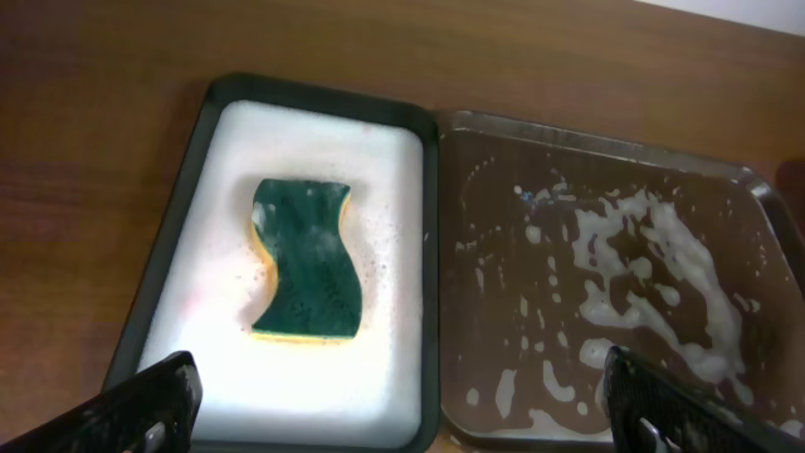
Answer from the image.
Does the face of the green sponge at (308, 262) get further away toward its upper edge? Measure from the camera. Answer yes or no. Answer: yes
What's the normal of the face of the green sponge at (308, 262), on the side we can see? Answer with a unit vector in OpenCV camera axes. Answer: x=0.24, y=-0.45, z=-0.86
